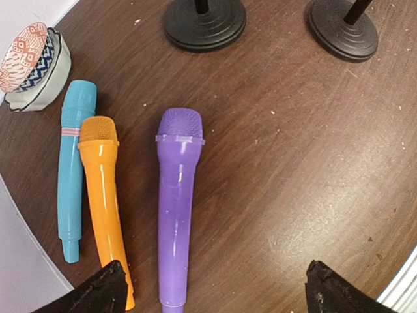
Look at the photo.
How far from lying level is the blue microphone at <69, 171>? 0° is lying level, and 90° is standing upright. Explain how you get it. Ends: lower <72, 263>; upper <81, 80>
Axis, upper to lower (right, down, forward): [-0.11, 0.99, 0.00]
Up: [-0.11, -0.10, -0.99]
Result: 5 degrees
